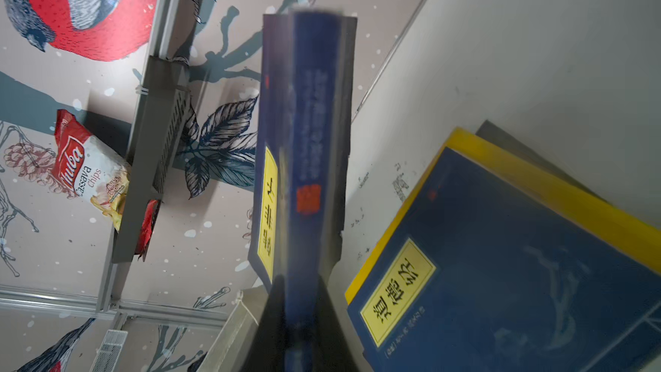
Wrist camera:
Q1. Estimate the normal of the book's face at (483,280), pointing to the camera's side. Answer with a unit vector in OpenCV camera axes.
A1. (-0.79, -0.14, -0.59)

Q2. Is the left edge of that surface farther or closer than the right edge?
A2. farther

